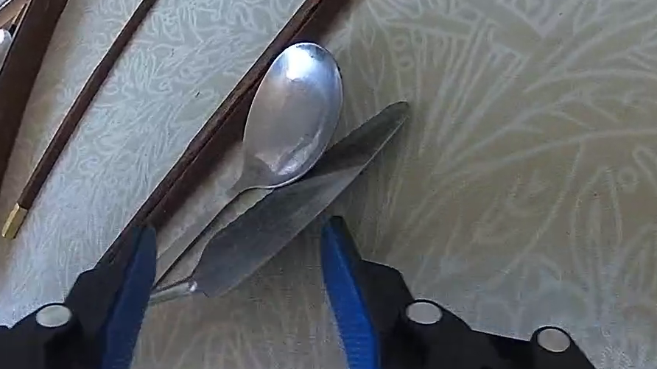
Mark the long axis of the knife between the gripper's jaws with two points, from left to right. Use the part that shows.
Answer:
(160, 315) and (407, 103)
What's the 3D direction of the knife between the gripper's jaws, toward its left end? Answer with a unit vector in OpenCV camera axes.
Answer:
x=-0.75, y=0.66, z=0.00
